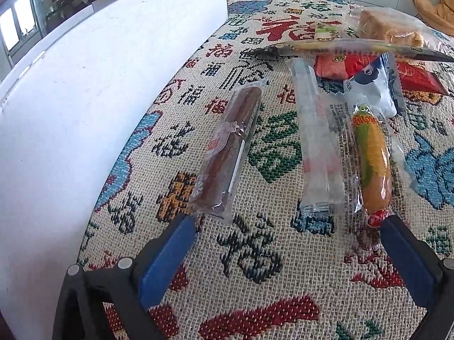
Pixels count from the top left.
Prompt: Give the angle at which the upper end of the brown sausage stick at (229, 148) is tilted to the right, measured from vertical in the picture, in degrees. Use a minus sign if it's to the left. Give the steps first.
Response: Ends: upper (256, 78); lower (205, 219)
Result: 20

